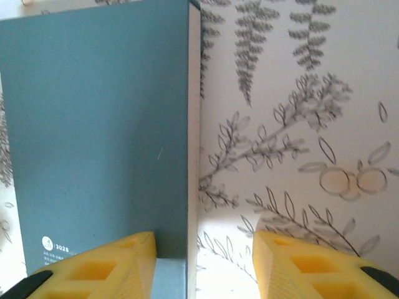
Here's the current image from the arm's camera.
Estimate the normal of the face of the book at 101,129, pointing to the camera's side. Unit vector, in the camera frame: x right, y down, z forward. (-0.32, 0.15, -0.94)
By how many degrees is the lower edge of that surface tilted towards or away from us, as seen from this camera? 6 degrees away.
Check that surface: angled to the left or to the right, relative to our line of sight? Left.
